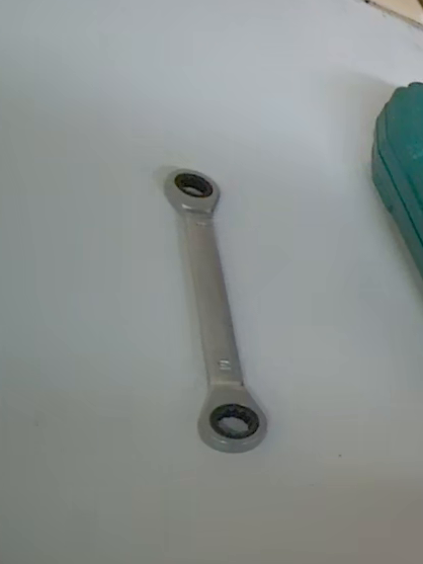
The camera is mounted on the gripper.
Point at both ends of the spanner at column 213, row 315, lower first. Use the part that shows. column 238, row 451 and column 186, row 169
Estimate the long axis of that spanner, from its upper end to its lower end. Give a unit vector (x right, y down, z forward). (0.07, 0.79, -0.61)
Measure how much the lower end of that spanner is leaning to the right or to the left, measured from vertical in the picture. 10° right.
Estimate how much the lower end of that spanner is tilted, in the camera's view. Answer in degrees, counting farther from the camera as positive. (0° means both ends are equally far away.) -37
